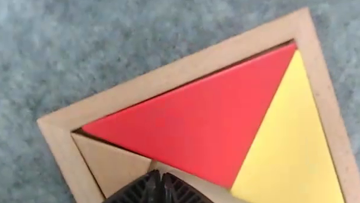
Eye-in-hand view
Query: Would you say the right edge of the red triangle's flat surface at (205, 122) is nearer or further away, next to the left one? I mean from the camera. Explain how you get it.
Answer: Normal (right, down, forward): [0.10, 0.02, -1.00]
Result: Further away.
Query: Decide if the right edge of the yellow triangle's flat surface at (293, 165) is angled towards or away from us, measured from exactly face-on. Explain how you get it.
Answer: Normal (right, down, forward): [0.11, 0.01, -0.99]
Result: Away.
